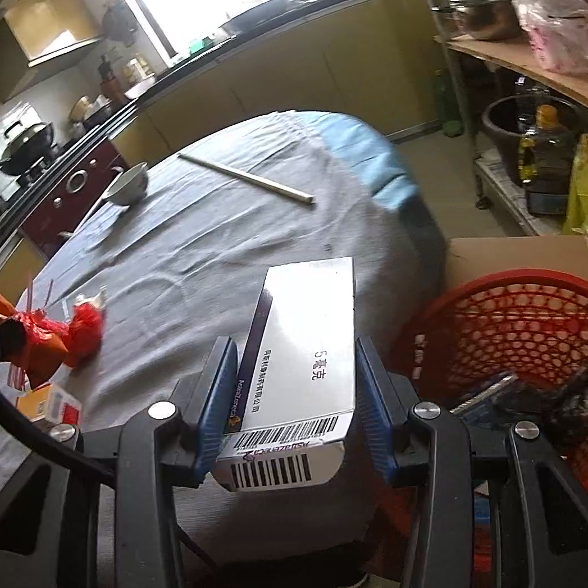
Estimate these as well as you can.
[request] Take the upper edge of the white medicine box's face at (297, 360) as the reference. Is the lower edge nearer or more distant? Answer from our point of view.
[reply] nearer
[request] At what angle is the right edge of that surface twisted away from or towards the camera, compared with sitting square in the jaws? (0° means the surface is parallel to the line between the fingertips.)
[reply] 13 deg towards
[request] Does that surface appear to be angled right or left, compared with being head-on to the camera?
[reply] left
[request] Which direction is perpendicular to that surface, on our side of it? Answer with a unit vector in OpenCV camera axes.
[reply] (-0.22, -0.82, -0.53)
